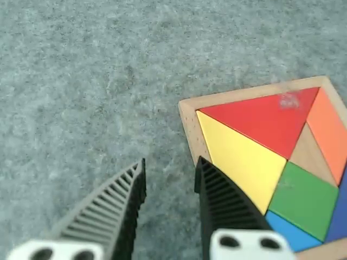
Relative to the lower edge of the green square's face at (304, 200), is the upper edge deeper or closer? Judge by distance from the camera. deeper
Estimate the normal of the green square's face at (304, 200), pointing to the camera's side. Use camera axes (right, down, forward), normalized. x=0.04, y=-0.38, z=-0.92
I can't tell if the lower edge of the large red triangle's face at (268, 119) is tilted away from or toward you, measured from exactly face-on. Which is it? toward me
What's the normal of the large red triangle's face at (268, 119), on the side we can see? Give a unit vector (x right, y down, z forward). x=0.04, y=-0.40, z=-0.92
